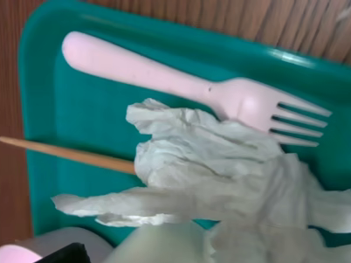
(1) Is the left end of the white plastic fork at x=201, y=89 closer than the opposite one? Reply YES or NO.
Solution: NO
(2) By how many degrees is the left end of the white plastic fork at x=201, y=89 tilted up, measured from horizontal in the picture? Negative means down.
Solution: 17
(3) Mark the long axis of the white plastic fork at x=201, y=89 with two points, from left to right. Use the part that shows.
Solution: x=61, y=46 and x=324, y=128
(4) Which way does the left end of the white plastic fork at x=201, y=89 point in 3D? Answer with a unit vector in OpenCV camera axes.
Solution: (-0.80, -0.31, 0.51)
